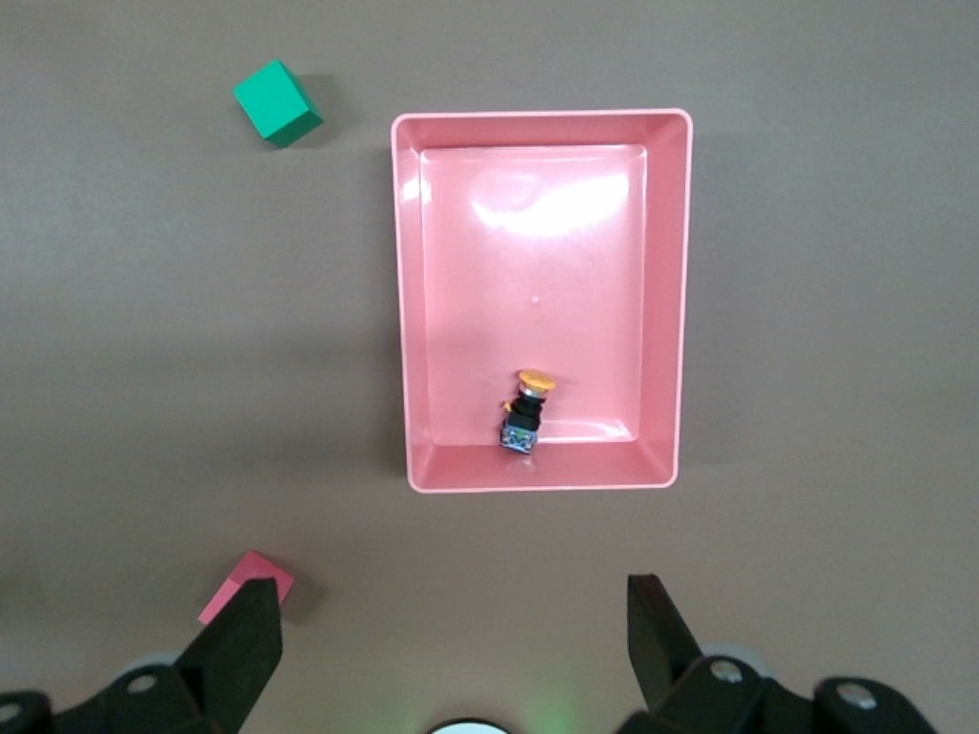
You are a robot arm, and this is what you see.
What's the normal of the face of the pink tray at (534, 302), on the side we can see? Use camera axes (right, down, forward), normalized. [-0.02, 0.21, -0.98]
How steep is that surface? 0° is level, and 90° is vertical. 1°
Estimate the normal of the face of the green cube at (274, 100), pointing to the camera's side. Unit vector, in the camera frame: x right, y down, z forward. [0.01, 0.22, -0.97]
